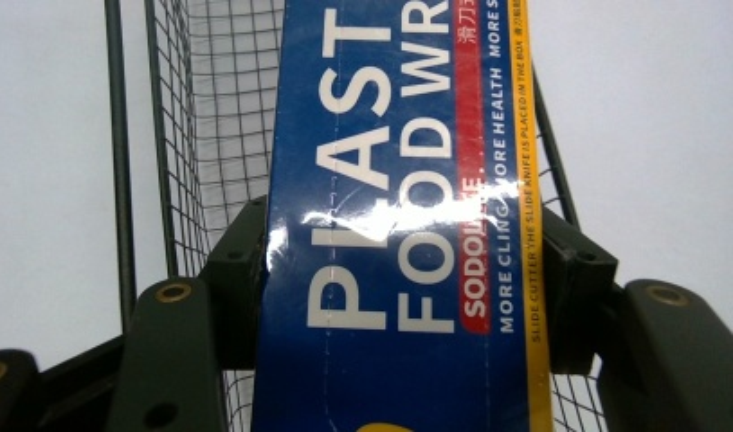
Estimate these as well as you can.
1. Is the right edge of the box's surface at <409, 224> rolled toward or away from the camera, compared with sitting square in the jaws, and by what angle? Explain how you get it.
Normal (right, down, forward): x=0.01, y=-0.23, z=-0.97
Line between the fingertips: x=1.00, y=0.00, z=0.04
Result: toward the camera by 2 degrees
